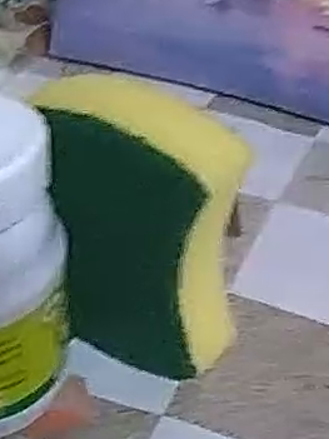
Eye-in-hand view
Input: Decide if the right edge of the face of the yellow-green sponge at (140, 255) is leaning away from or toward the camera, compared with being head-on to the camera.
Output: toward
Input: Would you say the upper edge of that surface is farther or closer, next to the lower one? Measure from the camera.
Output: closer
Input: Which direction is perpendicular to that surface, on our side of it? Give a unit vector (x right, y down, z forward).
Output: (-0.47, 0.56, -0.69)
